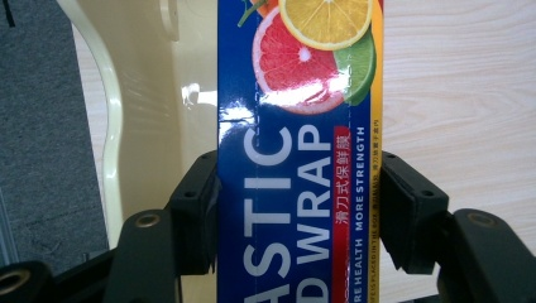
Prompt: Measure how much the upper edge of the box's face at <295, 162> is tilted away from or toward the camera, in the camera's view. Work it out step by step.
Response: Normal (right, down, forward): (0.00, 0.00, -1.00)
Result: 2° toward the camera

